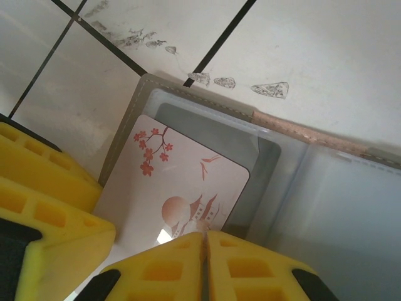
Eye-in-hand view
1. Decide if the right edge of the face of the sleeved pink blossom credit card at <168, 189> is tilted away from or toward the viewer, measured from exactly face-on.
toward the viewer
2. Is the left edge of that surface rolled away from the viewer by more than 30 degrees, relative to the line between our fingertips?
no
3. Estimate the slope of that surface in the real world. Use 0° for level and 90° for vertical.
3 degrees
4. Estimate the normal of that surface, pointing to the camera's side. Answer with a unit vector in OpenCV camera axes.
x=-0.33, y=-0.14, z=-0.93
